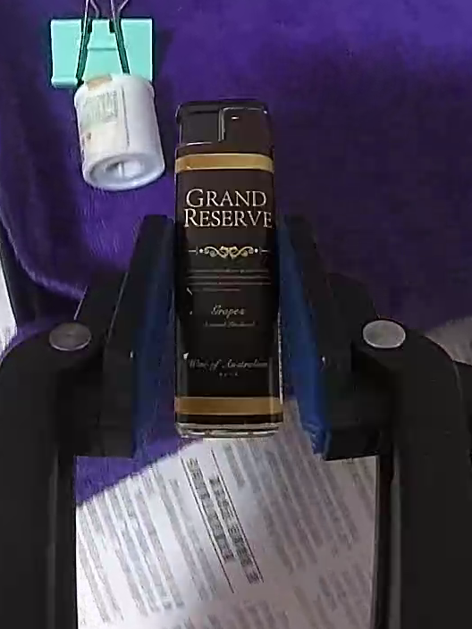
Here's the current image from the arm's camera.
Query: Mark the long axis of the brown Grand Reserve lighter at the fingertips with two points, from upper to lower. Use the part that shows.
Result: x=224, y=101 and x=226, y=437
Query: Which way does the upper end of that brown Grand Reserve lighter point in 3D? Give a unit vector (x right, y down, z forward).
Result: (-0.01, -0.99, 0.11)
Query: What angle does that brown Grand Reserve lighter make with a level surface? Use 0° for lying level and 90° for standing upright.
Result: 5°
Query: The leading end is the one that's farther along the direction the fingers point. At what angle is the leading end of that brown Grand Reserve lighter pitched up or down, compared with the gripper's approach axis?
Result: Up by 45°
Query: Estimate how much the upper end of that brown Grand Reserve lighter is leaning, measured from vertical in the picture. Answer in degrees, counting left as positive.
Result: 0
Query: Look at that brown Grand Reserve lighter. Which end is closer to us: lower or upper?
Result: Lower
